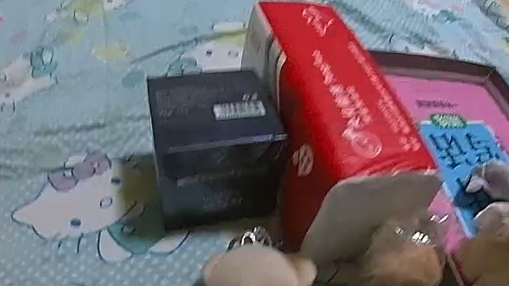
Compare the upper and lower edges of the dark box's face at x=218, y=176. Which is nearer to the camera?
upper

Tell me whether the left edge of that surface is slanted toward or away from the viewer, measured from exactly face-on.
toward

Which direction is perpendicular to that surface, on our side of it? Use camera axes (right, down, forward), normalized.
x=0.26, y=0.63, z=-0.73

